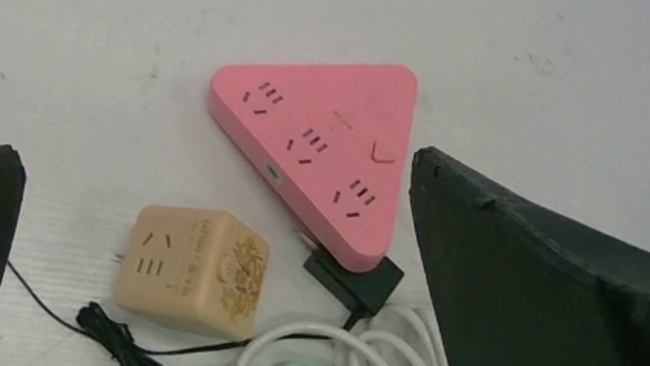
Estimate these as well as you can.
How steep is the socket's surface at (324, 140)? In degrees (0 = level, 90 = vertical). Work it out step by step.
Normal (right, down, forward): [0.19, -0.40, -0.90]
Up: [0.36, -0.27, -0.90]
Result: 12 degrees
